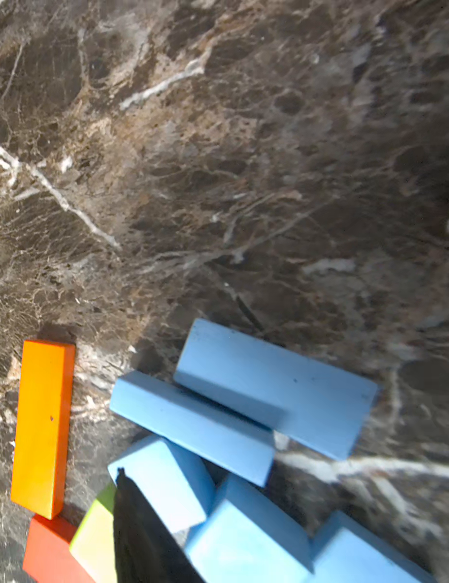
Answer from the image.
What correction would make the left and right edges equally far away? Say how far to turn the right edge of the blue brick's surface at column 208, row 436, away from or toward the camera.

Turn it 8° away from the camera.

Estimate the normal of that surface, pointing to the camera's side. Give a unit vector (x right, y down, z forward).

x=-0.07, y=-0.09, z=-0.99

